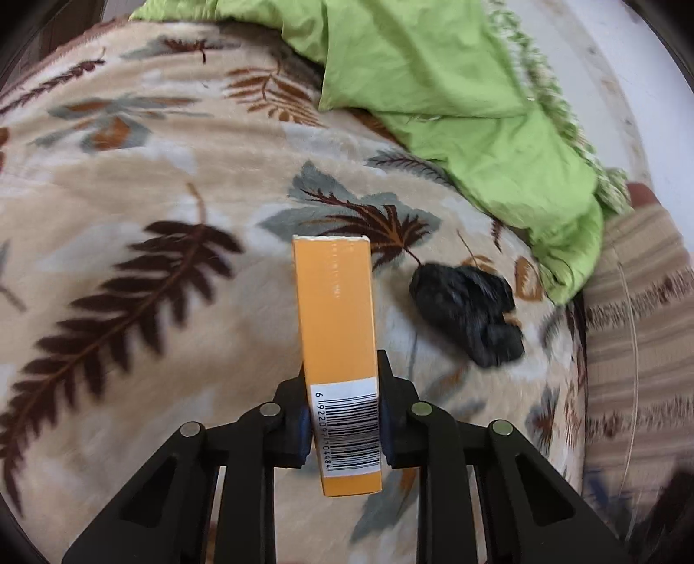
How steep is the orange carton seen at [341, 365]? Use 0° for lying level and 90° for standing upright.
20 degrees

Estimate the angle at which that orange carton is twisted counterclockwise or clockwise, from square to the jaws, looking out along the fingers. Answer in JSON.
{"direction": "counterclockwise", "degrees": 5}

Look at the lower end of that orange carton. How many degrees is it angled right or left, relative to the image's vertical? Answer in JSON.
{"direction": "right", "degrees": 5}

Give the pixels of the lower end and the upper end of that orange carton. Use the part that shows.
[353, 496] and [332, 232]

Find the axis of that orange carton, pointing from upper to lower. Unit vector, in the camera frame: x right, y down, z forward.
[0.07, 1.00, -0.01]

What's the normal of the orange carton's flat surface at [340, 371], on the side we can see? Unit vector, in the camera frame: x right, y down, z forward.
[0.17, -0.02, -0.99]

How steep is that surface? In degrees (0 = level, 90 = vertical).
32 degrees

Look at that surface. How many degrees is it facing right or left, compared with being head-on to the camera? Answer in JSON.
{"direction": "right", "degrees": 9}

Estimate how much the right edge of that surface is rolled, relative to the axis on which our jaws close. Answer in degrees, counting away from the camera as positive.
9

